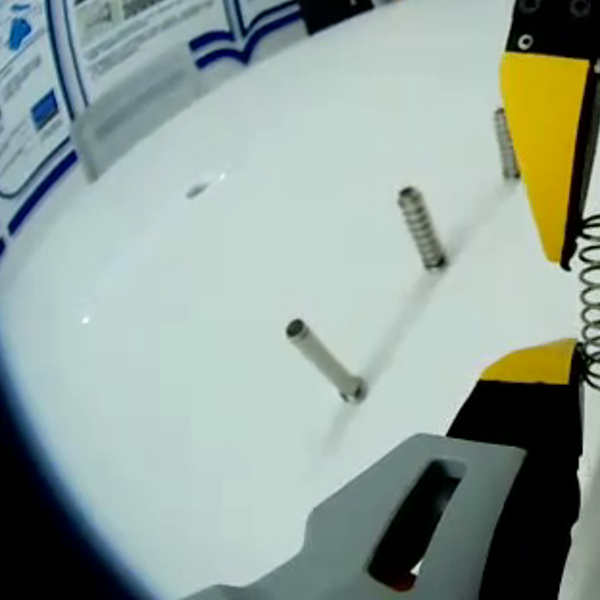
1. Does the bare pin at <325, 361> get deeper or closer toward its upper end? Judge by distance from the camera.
Closer
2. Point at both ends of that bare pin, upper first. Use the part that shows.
<290, 322> and <362, 398>
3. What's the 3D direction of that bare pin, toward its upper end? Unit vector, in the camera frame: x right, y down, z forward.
x=-0.48, y=-0.62, z=-0.62
